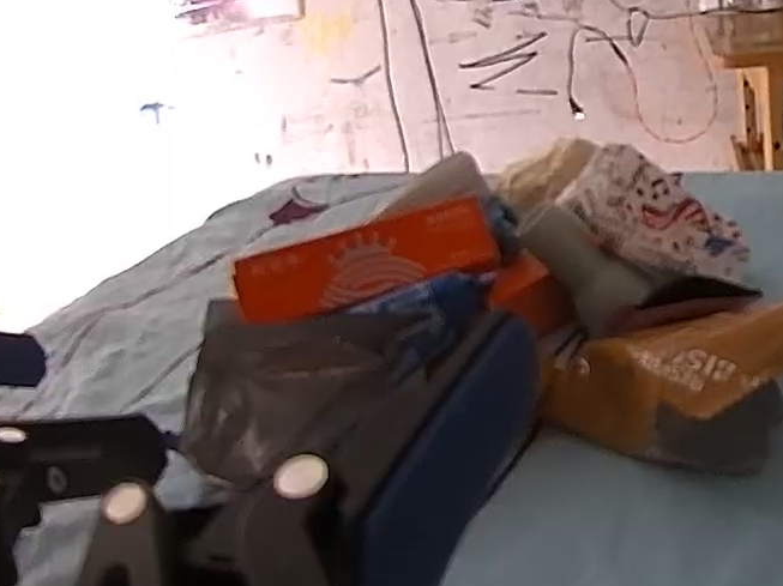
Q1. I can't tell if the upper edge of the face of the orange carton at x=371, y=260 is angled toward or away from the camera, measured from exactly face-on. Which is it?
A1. away from the camera

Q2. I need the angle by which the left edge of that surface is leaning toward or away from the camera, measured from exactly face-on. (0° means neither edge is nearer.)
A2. 0°

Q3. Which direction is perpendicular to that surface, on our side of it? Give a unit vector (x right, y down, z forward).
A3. (0.03, -0.26, -0.97)

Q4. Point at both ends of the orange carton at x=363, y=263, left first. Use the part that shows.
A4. x=238, y=304 and x=490, y=221

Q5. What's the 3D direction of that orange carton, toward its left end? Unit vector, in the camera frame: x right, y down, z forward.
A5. (-0.94, 0.33, -0.11)

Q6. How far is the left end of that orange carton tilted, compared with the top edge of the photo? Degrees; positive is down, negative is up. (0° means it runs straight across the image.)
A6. 18

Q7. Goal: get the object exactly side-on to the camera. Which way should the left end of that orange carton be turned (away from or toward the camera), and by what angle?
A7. turn it 5° away from the camera

